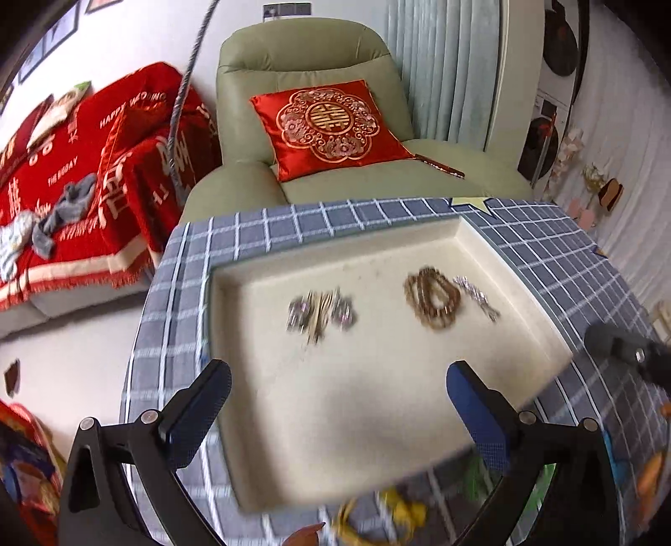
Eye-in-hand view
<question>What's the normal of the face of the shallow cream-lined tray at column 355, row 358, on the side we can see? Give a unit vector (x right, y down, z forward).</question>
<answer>(0.00, -0.69, -0.72)</answer>
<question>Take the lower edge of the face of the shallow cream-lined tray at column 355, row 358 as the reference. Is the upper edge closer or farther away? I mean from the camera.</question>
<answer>Farther away.</answer>
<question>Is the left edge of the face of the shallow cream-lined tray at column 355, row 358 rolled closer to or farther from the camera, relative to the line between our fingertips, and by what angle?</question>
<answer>0°.</answer>
